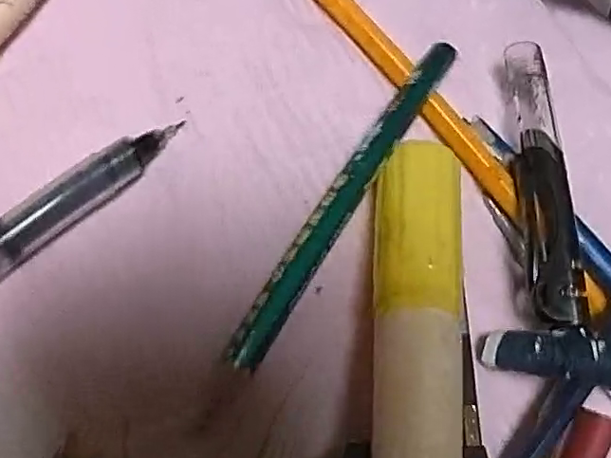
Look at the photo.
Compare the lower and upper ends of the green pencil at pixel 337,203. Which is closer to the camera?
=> lower
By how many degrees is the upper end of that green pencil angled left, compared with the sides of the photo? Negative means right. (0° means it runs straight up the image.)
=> -33
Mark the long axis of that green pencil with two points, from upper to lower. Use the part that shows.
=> 447,43 and 235,368
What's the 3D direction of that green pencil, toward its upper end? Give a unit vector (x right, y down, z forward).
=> x=0.50, y=-0.76, z=0.41
